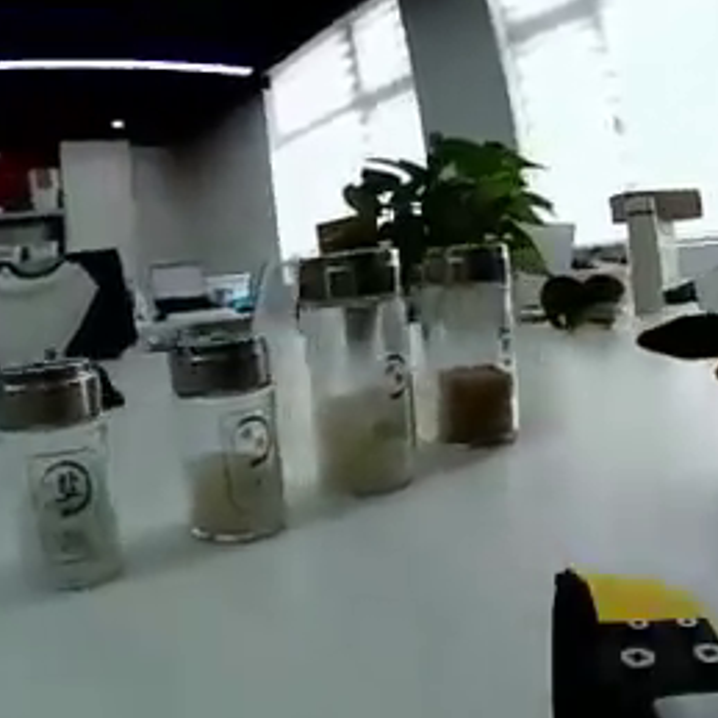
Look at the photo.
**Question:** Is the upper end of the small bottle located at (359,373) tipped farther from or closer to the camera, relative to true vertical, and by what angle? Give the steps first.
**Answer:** Ends: upper (342,252); lower (372,494)
Axis, lower to upper (right, down, forward): (-0.13, -0.99, -0.09)
Up: (-0.09, -0.99, -0.12)
Result: Farther from the camera by 2°

